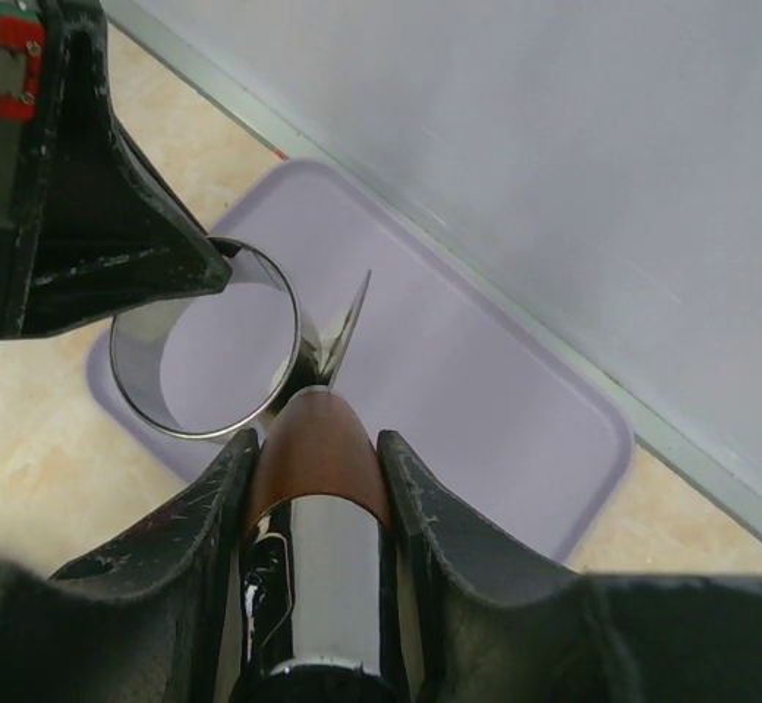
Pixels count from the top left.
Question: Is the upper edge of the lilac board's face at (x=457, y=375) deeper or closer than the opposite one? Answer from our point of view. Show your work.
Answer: Normal (right, down, forward): x=0.19, y=-0.25, z=-0.95
Result: deeper

